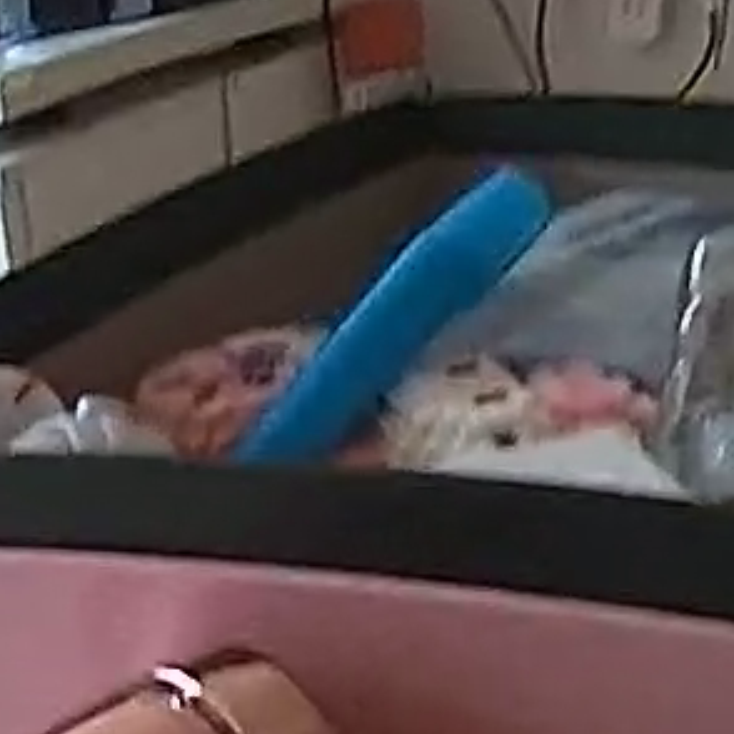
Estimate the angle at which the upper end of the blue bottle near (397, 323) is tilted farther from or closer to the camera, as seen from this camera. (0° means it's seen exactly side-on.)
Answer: 37 degrees farther.
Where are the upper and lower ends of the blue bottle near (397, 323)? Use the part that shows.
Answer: (542, 178) and (259, 477)
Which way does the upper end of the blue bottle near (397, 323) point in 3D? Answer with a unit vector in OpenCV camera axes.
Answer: [0.55, -0.62, 0.57]
